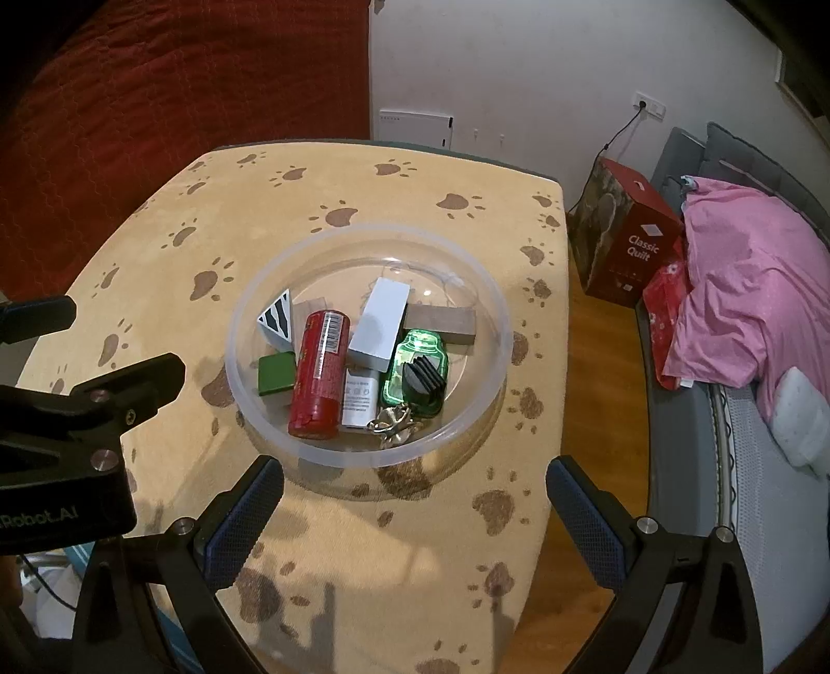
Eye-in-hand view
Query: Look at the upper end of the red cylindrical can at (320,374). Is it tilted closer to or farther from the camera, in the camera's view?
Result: Farther
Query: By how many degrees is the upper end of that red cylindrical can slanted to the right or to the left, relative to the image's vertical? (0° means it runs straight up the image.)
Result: 7° right
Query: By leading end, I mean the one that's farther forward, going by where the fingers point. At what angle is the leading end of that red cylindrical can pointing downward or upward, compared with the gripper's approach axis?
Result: 48° up
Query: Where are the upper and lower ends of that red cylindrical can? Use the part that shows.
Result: (330,309) and (313,440)
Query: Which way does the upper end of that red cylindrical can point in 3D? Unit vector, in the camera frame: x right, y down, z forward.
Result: (-0.01, -0.85, 0.53)
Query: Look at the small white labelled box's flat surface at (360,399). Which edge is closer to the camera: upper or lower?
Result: Lower
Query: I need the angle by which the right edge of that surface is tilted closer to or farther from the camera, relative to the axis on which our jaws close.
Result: 5° farther
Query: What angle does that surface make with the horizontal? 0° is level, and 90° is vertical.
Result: 4°
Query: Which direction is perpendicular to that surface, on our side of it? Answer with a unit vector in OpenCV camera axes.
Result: (0.09, -0.52, -0.85)
